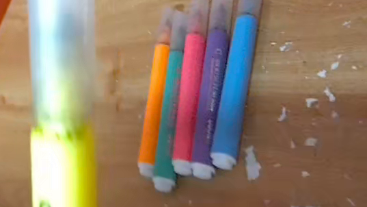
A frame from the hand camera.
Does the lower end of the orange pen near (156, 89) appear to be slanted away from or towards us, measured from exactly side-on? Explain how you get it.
Ends: lower (144, 176); upper (168, 6)
Axis, upper to lower (right, down, forward): x=-0.12, y=0.89, z=-0.44
Result: Towards.

